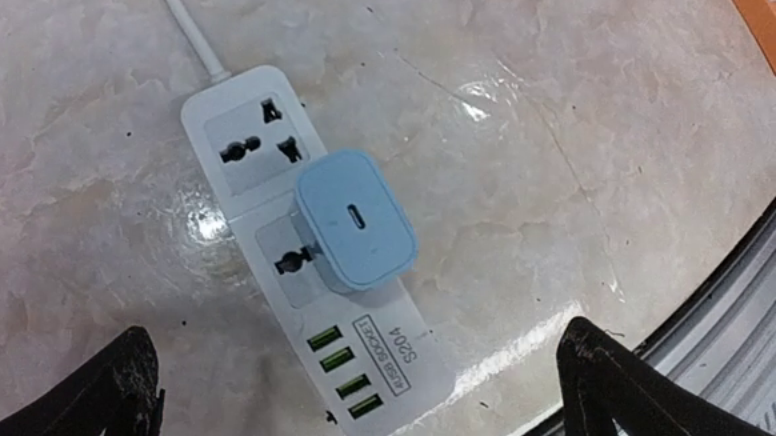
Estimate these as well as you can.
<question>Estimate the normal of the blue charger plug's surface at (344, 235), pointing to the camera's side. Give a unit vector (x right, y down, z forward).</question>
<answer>(0.18, -0.18, -0.97)</answer>
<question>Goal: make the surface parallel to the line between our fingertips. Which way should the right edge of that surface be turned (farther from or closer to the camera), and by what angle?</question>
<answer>turn it 7° closer to the camera</answer>
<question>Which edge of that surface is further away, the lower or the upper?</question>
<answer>upper</answer>
